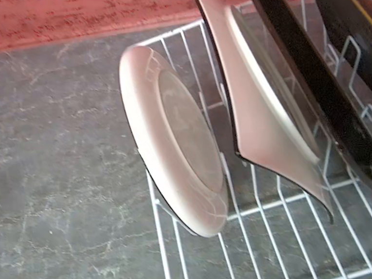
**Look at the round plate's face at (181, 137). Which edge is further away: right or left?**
right

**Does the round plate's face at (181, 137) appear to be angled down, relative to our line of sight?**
no

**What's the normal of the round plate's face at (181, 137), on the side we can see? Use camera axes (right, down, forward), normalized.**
(0.84, -0.41, -0.35)

